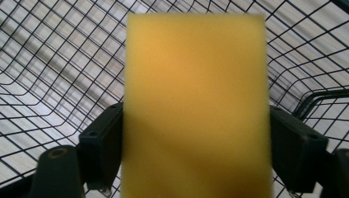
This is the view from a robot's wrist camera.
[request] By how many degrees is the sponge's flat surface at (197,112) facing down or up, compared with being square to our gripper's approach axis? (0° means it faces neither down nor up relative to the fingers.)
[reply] 20 deg up
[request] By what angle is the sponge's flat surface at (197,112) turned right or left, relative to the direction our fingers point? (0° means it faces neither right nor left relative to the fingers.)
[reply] 1 deg left
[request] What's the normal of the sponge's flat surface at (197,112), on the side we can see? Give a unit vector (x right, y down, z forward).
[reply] x=0.00, y=-0.04, z=-1.00
